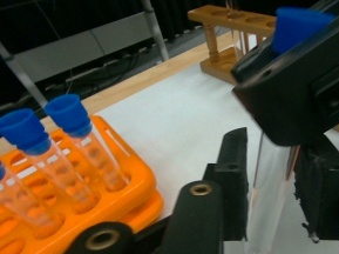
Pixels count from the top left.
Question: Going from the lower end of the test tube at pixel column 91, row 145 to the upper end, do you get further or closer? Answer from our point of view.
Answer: closer

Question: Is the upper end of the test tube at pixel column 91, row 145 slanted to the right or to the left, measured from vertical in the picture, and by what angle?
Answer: 36° to the left

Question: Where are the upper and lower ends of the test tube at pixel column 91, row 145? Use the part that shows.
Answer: column 56, row 98 and column 122, row 188

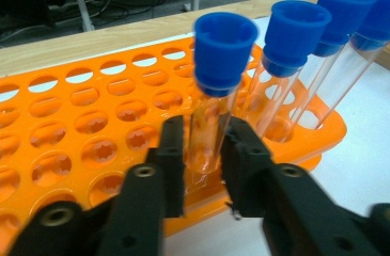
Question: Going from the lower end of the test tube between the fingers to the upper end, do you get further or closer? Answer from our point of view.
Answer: closer

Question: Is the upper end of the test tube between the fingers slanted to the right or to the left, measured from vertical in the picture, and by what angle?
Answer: 12° to the right

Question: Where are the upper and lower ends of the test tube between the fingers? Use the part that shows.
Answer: column 231, row 13 and column 194, row 191

